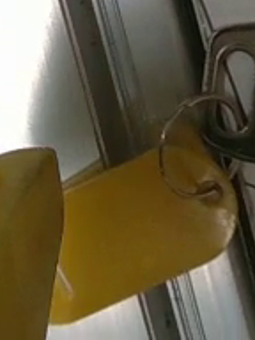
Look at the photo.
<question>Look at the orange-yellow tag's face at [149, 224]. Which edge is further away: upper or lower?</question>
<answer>lower</answer>
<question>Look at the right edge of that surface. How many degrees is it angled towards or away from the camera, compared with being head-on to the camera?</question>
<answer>6 deg towards</answer>
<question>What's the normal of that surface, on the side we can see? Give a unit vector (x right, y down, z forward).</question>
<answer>[-0.14, 0.23, -0.96]</answer>
